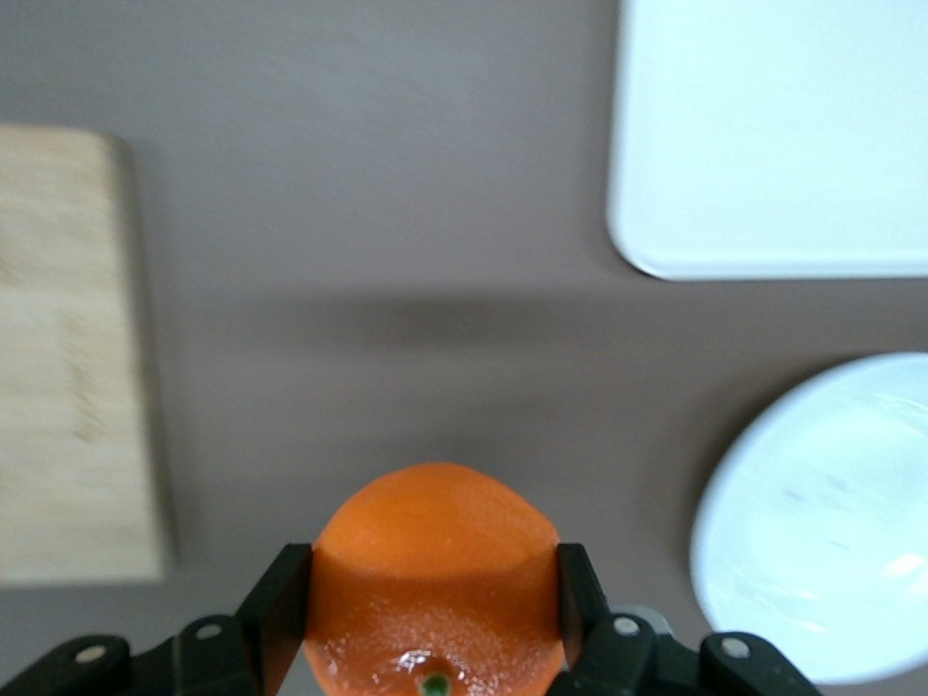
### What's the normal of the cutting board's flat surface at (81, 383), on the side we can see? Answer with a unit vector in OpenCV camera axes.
[0.10, 0.26, -0.96]

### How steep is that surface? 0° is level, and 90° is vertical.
1 deg

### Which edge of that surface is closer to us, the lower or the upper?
upper

